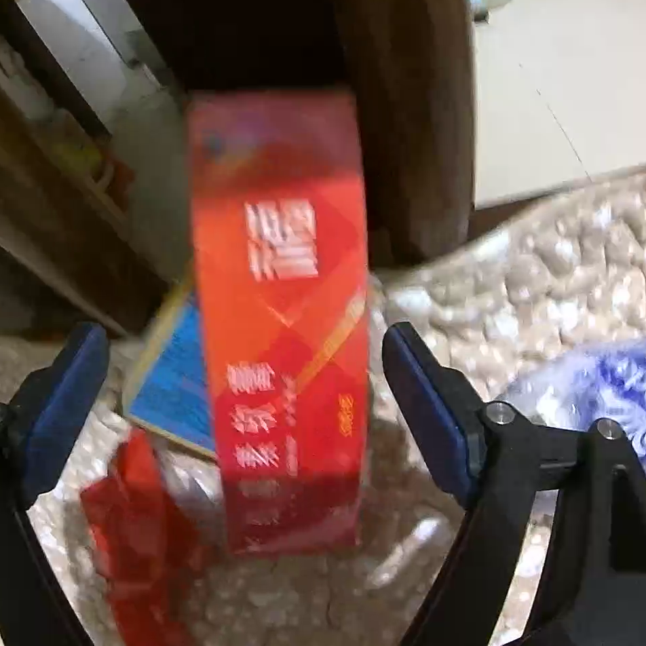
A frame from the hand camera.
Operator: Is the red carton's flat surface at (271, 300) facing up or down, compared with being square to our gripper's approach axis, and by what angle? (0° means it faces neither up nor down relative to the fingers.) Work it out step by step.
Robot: Normal (right, down, forward): (0.15, 0.25, -0.96)
Fingers: (-0.18, -0.50, 0.85)
Result: 16 degrees up
